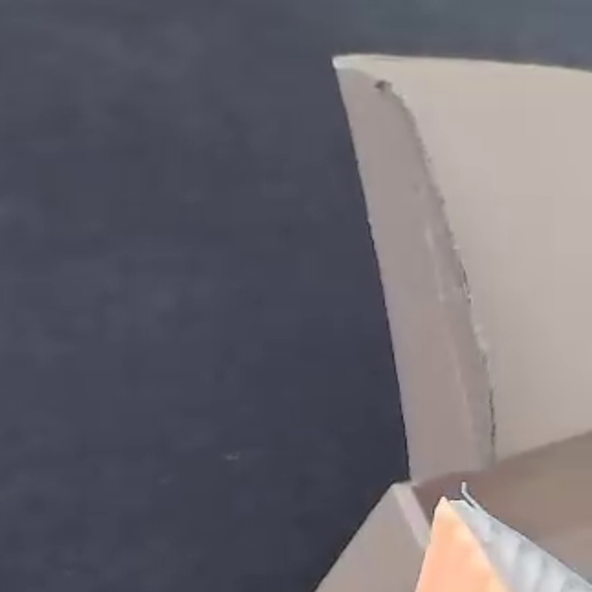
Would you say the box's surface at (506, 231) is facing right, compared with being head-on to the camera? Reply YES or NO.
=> YES
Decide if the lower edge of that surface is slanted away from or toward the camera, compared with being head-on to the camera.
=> toward
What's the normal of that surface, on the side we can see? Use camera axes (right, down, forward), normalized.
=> [0.46, -0.16, -0.87]
